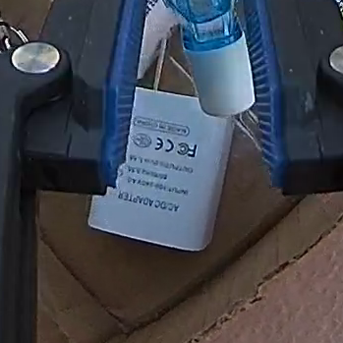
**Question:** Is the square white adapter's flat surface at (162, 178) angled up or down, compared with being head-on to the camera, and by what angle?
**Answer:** 5 degrees down

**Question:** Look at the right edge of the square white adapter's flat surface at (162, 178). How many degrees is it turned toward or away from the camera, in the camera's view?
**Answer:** 14 degrees toward

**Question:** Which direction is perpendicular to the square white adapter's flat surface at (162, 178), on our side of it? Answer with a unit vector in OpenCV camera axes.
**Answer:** x=-0.22, y=0.08, z=-0.97

